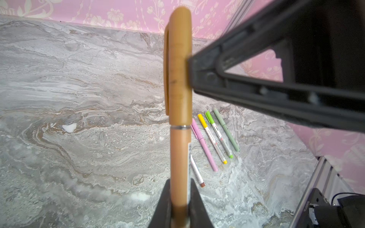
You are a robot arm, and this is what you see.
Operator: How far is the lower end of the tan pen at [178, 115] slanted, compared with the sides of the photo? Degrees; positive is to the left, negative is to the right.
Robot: -2
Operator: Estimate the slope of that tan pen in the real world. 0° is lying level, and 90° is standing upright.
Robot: 32°.
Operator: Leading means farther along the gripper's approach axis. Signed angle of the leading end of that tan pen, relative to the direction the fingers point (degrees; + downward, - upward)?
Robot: -64
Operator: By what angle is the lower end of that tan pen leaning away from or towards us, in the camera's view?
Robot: Away by 3°.
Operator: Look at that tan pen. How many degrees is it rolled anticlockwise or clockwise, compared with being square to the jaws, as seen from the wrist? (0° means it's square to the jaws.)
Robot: Anticlockwise by 2°.
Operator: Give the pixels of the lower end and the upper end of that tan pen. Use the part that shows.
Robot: [181, 227] and [175, 6]
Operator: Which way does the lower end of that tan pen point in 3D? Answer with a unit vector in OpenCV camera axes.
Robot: (0.03, 1.00, 0.02)
